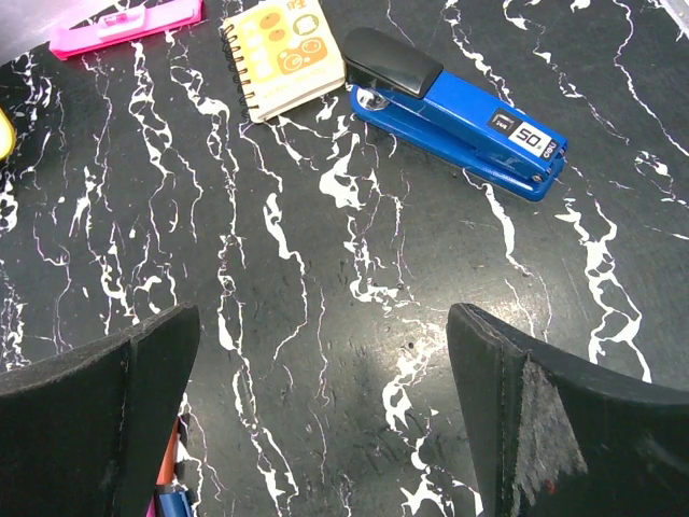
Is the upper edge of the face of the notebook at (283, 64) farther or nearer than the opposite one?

Farther

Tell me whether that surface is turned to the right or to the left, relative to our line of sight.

To the left

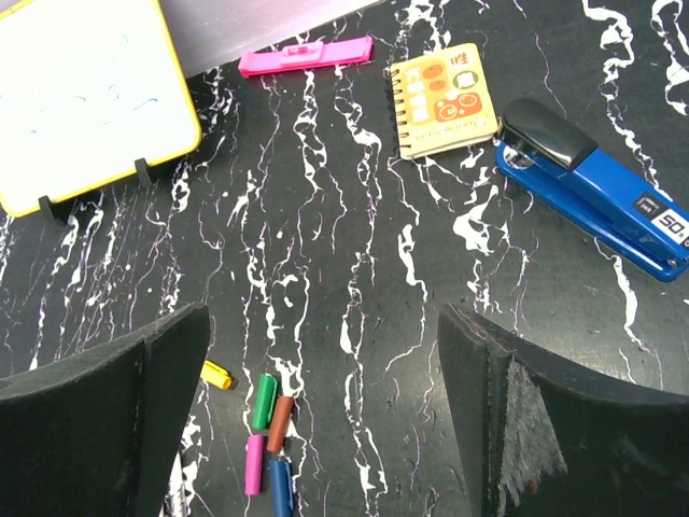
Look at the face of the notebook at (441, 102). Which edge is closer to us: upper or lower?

The lower edge

